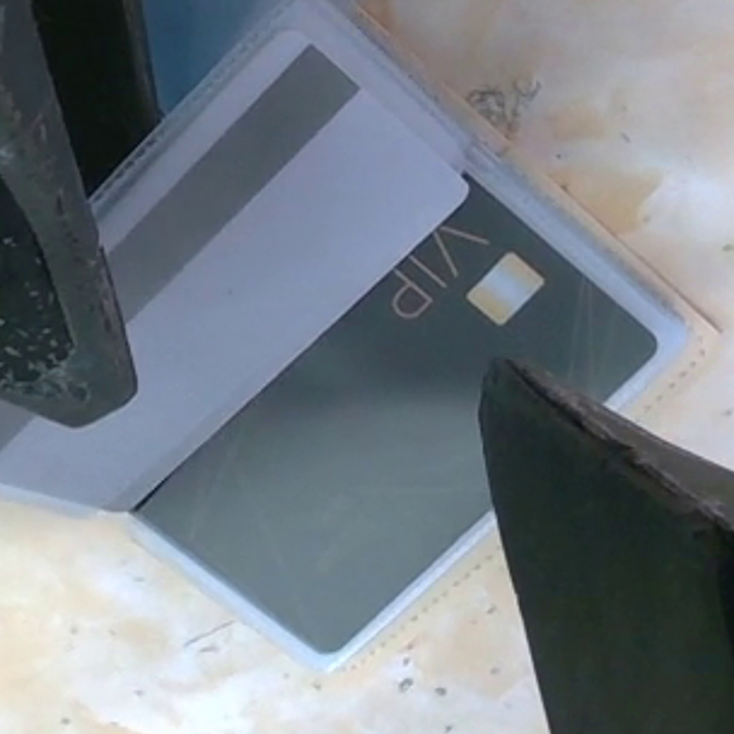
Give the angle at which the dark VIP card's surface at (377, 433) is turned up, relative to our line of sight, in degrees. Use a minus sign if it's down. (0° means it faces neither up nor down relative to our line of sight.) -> -28
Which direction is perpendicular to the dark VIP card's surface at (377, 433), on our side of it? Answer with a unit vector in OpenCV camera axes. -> (0.10, 0.41, -0.91)
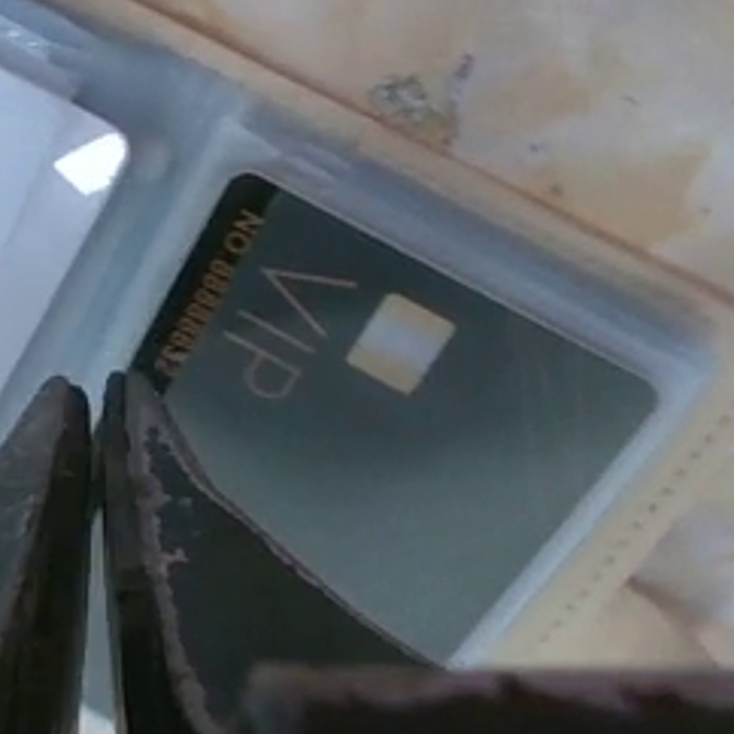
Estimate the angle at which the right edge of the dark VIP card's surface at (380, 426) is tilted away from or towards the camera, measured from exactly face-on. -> 1 deg towards
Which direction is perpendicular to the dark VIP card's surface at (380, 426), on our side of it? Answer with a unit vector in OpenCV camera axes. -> (-0.03, 0.53, -0.85)
